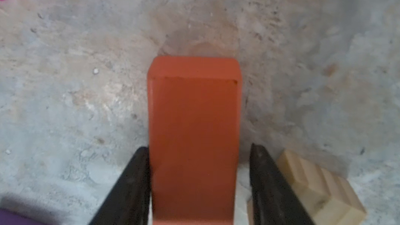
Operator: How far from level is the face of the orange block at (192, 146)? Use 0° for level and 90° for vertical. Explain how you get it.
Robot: Normal (right, down, forward): [-0.01, 0.53, -0.85]
Up: [-0.04, 0.55, -0.83]
Result: 2 degrees
